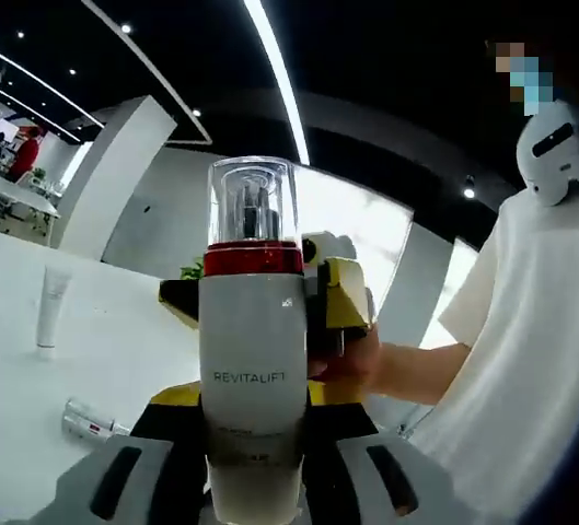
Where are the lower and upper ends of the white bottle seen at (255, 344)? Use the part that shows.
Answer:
(260, 524) and (248, 158)
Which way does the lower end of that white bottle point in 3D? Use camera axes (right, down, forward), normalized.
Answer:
[0.07, 0.98, -0.21]
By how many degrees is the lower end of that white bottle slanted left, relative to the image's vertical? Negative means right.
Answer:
-2
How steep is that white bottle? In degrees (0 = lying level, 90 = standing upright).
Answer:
59 degrees
